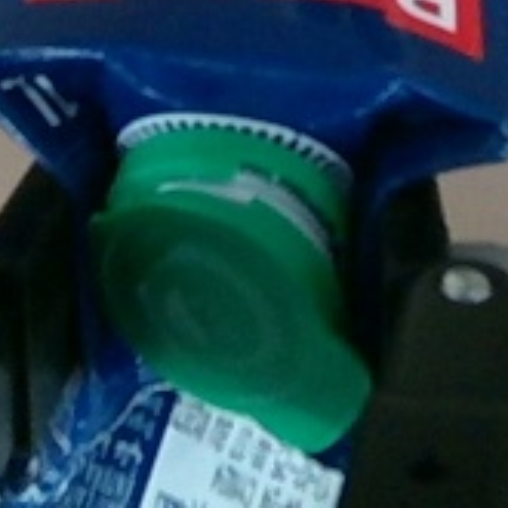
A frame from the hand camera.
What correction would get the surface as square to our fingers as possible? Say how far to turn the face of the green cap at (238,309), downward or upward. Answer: turn it upward by 13 degrees
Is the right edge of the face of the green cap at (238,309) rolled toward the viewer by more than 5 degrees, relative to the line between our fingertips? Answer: yes
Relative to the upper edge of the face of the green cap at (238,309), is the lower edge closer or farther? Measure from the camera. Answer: farther
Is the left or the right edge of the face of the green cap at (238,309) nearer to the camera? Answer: the right edge
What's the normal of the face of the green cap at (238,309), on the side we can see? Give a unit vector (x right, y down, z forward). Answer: [-0.34, 0.61, -0.71]
